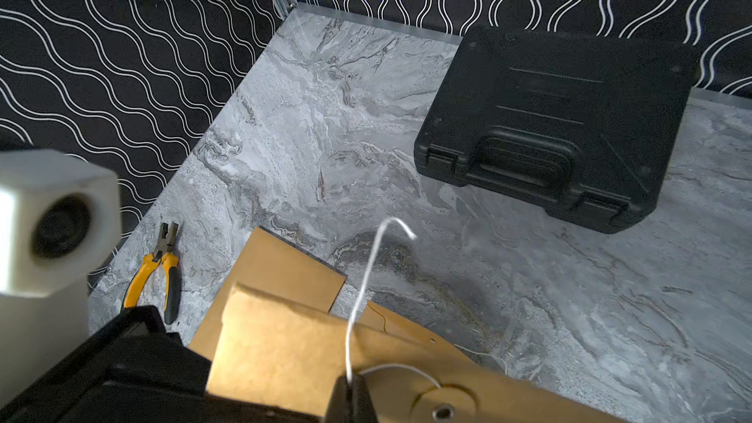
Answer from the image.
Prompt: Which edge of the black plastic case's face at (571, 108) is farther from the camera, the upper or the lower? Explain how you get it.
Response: Normal (right, down, forward): x=-0.20, y=-0.40, z=-0.89
Result: Upper

